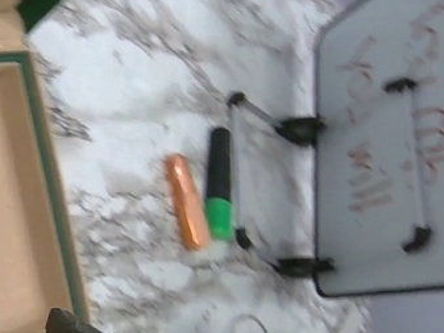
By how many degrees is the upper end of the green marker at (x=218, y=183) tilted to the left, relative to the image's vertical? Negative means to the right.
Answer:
0
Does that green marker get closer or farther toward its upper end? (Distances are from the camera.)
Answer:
Farther
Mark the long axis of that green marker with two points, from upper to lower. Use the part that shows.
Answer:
(x=218, y=126) and (x=218, y=239)
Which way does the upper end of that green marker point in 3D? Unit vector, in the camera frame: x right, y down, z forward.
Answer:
(-0.03, -0.91, 0.40)
